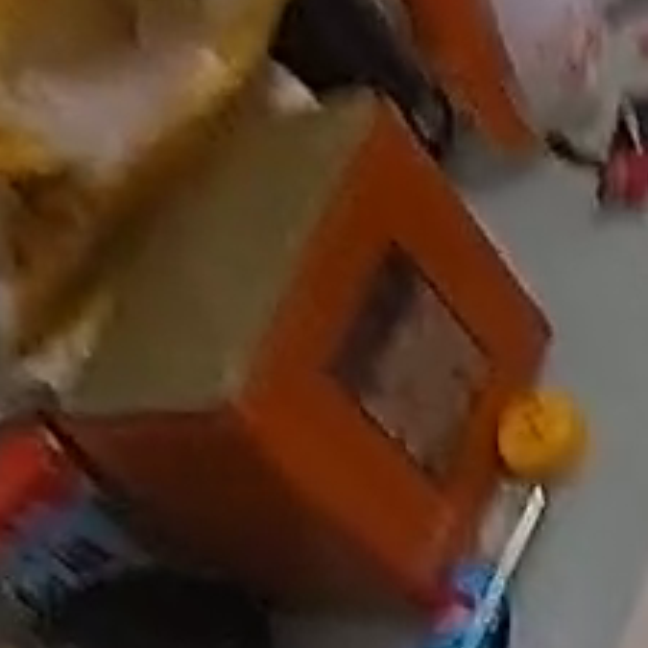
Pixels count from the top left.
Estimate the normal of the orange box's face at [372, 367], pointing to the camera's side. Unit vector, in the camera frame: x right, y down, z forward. [0.72, -0.03, -0.69]
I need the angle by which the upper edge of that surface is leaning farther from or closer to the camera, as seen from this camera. farther from the camera by 2 degrees
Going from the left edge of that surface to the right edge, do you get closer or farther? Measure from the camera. farther
